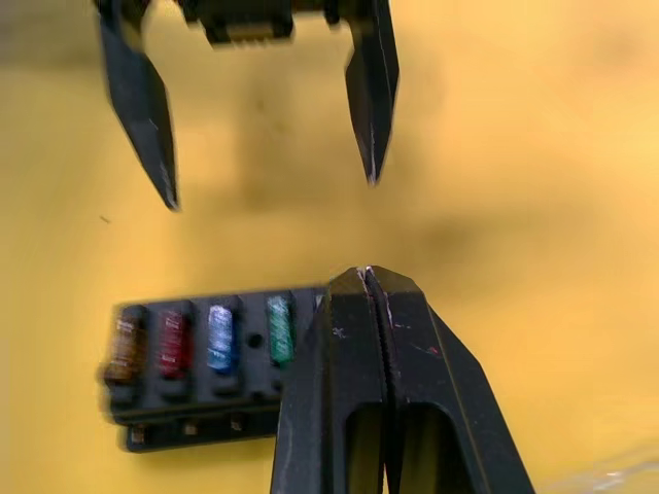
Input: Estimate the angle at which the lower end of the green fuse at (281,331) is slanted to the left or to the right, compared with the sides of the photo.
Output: 5° right
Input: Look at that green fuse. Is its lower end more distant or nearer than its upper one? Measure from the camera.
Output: nearer
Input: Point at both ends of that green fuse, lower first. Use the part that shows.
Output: (284,366) and (278,296)
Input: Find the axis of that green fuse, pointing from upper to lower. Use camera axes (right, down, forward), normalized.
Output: x=0.14, y=0.82, z=-0.55
